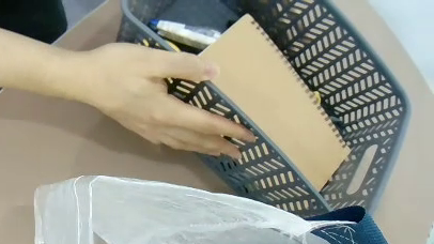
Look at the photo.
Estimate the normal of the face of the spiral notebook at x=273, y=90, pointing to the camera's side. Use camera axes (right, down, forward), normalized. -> [0.47, -0.13, -0.87]
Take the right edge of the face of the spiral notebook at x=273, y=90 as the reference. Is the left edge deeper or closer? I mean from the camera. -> Closer
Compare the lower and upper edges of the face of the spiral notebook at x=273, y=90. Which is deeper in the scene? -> Upper
